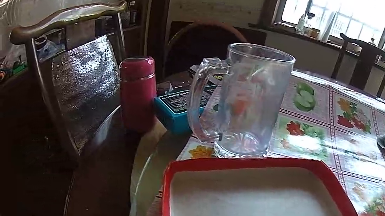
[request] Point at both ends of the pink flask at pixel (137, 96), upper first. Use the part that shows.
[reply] (137, 56) and (139, 135)
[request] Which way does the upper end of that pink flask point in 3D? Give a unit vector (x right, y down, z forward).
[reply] [0.03, -0.94, -0.33]
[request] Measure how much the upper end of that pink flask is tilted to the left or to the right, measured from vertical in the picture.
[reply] to the left by 2 degrees
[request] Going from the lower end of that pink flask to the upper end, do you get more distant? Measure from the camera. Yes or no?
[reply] no
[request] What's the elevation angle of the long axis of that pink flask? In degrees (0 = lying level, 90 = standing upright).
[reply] 83 degrees
